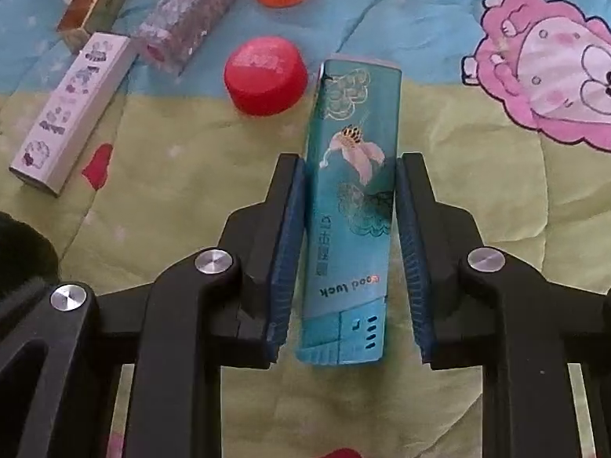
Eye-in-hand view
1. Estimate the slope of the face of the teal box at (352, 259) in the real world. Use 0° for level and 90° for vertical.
32 degrees
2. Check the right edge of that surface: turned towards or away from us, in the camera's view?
away
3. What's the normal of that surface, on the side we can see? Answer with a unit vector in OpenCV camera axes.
x=0.11, y=0.11, z=-0.99
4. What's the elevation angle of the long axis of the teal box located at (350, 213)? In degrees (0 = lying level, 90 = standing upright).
23 degrees
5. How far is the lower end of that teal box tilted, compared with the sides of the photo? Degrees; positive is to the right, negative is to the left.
-3
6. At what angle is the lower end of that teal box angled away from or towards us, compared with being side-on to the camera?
away by 1 degree
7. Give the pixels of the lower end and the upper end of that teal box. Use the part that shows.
(341, 366) and (359, 57)
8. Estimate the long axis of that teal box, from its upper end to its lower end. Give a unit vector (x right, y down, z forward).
x=-0.07, y=1.00, z=0.06
